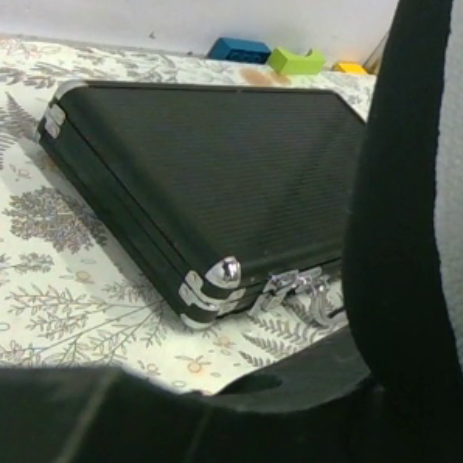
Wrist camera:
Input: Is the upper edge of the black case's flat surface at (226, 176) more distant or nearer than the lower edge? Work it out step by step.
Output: Normal (right, down, forward): x=0.40, y=-0.68, z=-0.62
Result: More distant.
